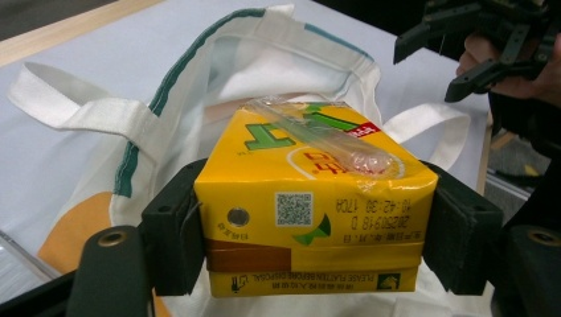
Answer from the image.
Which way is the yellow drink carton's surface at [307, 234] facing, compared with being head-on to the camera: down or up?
down
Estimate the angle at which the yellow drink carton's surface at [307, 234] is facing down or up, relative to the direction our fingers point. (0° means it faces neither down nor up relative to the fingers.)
5° down
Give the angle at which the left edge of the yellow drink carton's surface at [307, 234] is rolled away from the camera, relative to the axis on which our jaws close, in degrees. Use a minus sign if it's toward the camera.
0
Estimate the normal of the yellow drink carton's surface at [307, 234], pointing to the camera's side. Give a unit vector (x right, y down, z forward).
[-0.01, 0.38, -0.92]
